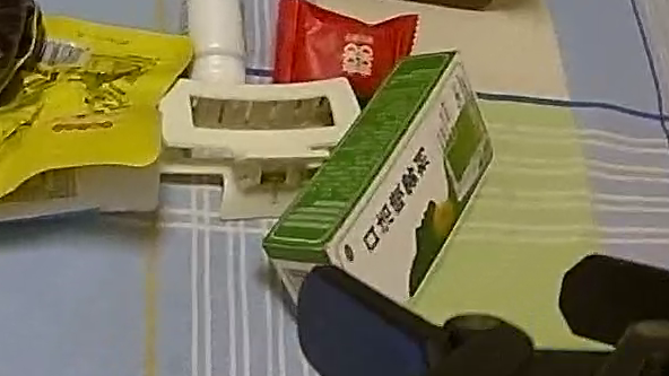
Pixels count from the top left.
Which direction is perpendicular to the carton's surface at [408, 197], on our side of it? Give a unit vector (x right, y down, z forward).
(0.78, 0.02, -0.63)

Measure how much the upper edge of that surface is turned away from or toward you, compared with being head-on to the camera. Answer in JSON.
{"direction": "toward", "degrees": 3}

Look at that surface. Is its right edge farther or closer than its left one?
Farther

